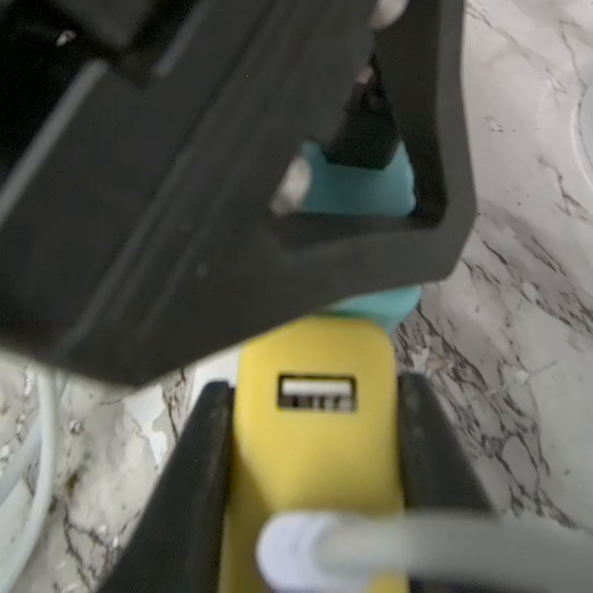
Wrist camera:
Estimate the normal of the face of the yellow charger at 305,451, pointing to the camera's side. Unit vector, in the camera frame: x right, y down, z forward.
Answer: x=-0.05, y=-0.21, z=-0.98
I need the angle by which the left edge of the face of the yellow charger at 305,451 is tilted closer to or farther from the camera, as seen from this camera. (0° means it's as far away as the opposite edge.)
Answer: farther from the camera by 2°
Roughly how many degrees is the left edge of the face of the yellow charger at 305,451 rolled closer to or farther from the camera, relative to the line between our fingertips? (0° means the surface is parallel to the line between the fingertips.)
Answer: farther from the camera by 3°
